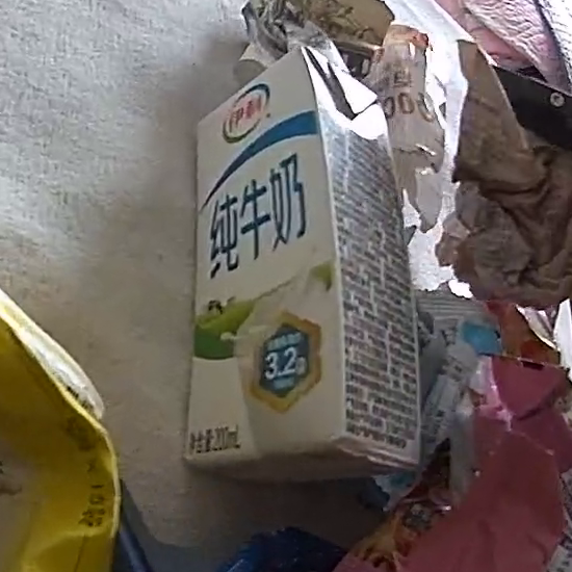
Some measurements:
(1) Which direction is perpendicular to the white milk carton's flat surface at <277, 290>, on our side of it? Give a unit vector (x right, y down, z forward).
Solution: (-0.65, -0.29, -0.70)
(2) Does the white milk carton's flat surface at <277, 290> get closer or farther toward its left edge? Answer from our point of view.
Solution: Farther.
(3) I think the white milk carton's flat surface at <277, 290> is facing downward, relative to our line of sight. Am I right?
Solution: No.
